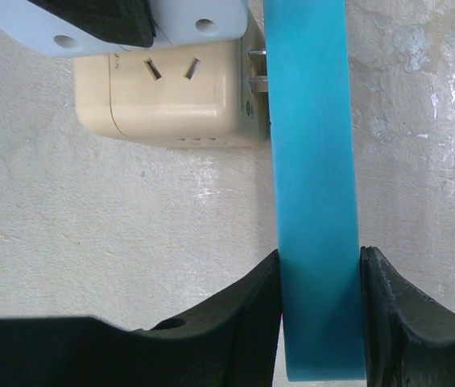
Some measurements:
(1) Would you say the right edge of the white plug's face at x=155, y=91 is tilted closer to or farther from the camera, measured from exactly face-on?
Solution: closer to the camera
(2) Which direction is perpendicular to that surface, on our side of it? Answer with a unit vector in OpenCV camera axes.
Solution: (-0.31, 0.02, -0.95)
